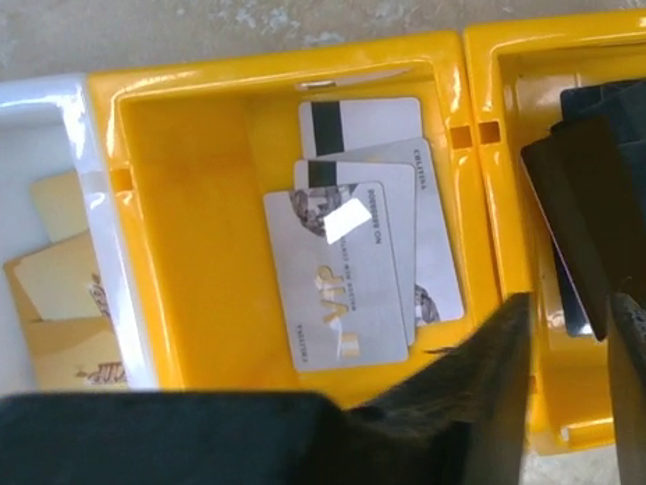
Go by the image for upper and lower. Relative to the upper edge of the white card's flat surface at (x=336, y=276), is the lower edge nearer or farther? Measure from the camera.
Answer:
farther
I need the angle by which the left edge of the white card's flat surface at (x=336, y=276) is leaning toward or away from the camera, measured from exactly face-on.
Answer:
20 degrees away from the camera
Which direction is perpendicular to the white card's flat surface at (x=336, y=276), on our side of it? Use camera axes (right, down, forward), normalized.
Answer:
[-0.35, 0.22, -0.91]
